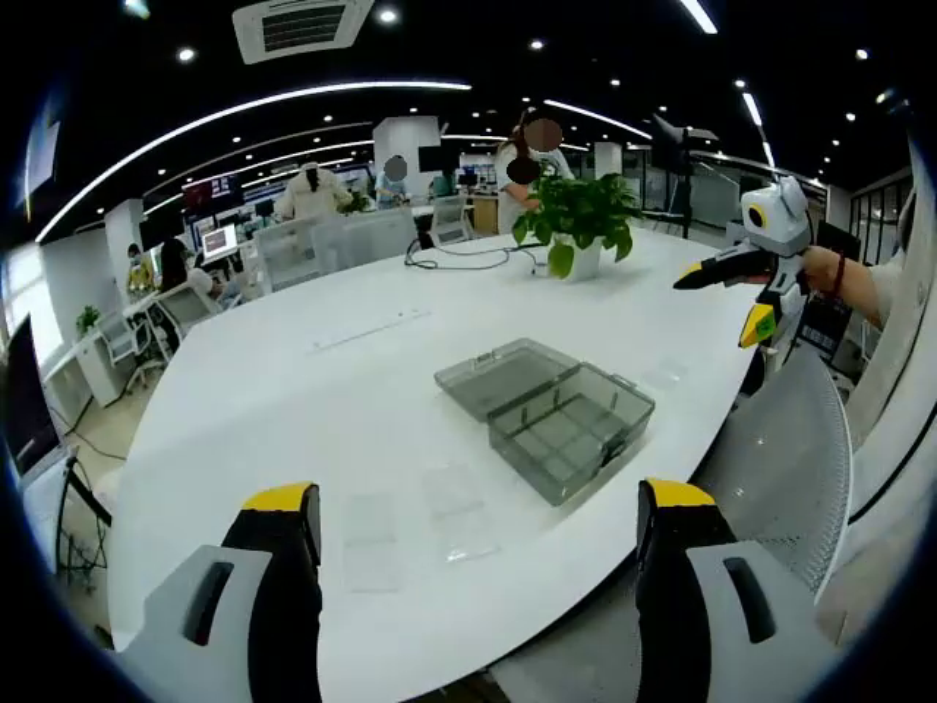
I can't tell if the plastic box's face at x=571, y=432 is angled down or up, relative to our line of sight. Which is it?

Up.

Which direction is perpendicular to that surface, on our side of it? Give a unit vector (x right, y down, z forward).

x=-0.07, y=-0.85, z=-0.53

